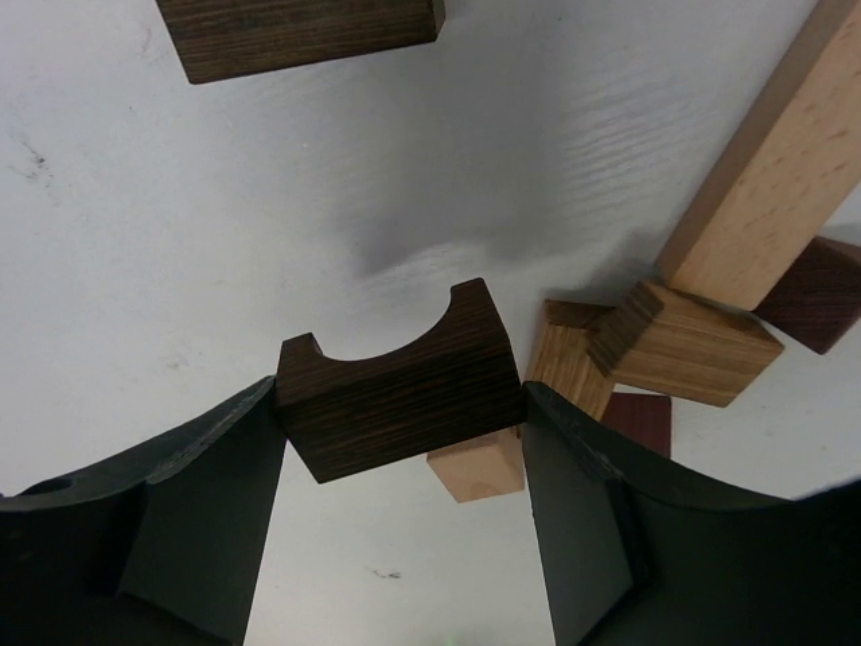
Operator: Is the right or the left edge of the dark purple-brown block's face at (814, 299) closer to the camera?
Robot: right
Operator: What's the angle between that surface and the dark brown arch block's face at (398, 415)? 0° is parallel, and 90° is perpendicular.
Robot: 50°
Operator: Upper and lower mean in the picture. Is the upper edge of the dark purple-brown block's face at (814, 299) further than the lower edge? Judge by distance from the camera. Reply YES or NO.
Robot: NO
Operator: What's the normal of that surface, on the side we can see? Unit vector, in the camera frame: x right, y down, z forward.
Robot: x=-0.71, y=0.28, z=-0.64
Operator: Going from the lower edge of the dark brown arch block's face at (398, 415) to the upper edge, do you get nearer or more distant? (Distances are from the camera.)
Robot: nearer
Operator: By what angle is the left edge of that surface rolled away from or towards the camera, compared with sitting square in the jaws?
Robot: 4° towards
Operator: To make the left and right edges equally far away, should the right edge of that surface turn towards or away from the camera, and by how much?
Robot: turn it 2° towards the camera
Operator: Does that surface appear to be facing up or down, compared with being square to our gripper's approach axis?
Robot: up
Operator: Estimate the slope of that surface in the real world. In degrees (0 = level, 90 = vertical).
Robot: 11°
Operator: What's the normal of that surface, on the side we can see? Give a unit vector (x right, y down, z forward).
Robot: x=0.07, y=0.52, z=-0.85
